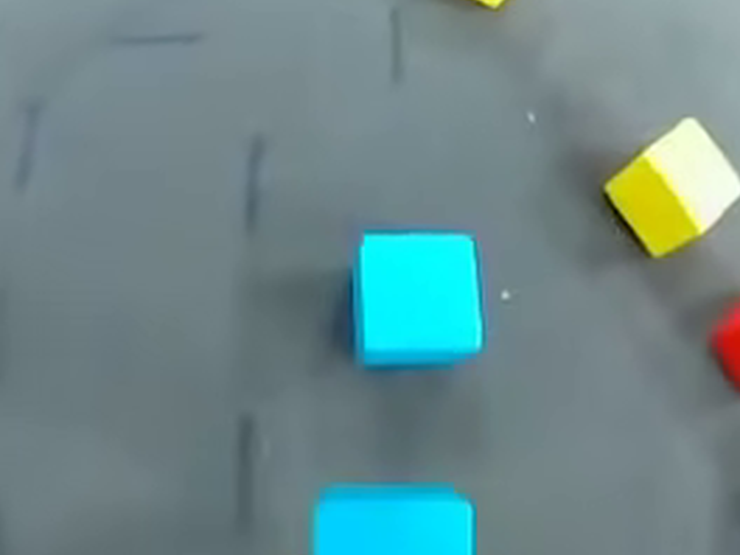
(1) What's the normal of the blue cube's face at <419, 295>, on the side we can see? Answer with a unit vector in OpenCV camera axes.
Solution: (0.09, -0.27, -0.96)
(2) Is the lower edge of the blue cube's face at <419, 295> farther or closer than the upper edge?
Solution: closer
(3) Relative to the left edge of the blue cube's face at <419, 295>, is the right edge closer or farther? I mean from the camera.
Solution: farther
